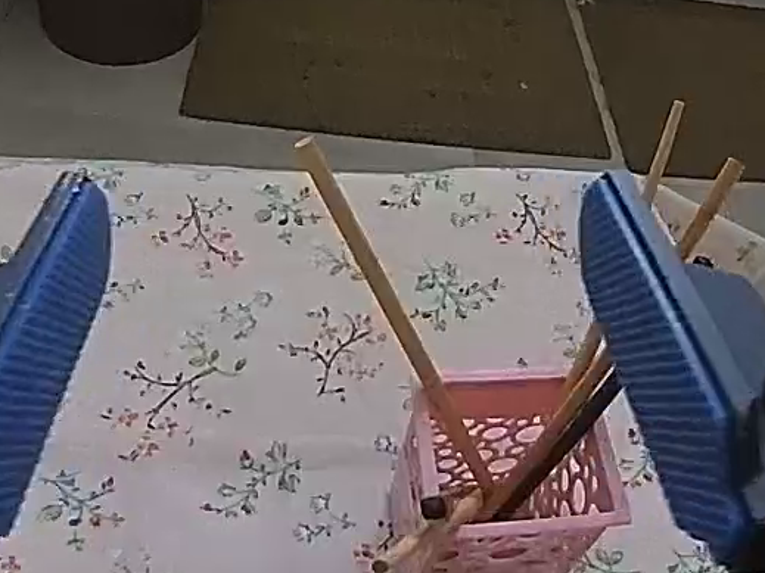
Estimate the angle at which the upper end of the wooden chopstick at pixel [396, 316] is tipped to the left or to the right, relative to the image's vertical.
28 degrees to the left
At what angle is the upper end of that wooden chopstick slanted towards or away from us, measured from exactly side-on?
28 degrees towards us
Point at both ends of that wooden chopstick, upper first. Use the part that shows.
[304, 137] and [491, 492]
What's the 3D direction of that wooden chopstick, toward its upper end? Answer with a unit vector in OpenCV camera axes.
[-0.41, -0.81, -0.42]
